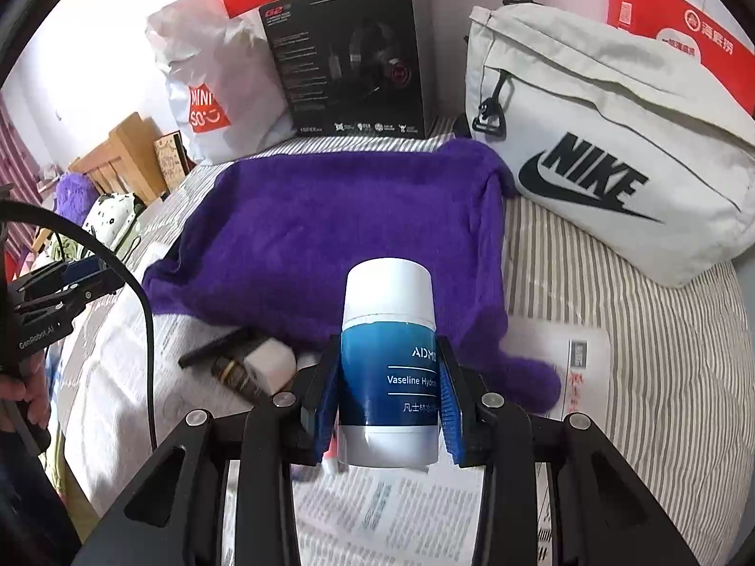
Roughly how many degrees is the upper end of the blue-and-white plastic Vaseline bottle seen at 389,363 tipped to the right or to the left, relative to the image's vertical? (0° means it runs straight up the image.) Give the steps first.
Ends: upper 388,258; lower 389,468
Result: 0°

